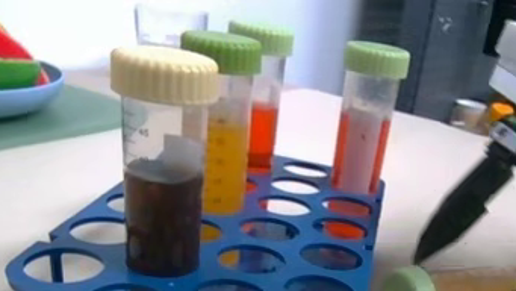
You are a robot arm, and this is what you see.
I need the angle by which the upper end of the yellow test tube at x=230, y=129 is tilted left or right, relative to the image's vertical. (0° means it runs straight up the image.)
7° right
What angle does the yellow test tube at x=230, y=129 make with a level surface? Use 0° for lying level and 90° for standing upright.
83°
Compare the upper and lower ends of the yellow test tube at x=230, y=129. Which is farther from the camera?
the lower end
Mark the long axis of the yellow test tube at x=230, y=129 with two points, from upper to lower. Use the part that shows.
x=242, y=35 and x=219, y=215
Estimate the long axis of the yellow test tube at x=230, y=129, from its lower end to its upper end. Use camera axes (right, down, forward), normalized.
[0.17, -0.92, -0.36]
